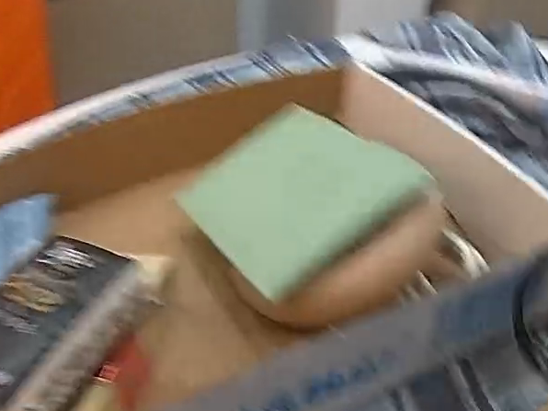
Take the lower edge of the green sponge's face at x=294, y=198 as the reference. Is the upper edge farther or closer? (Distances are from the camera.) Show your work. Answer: Normal (right, down, forward): x=-0.43, y=-0.71, z=-0.56
Result: farther
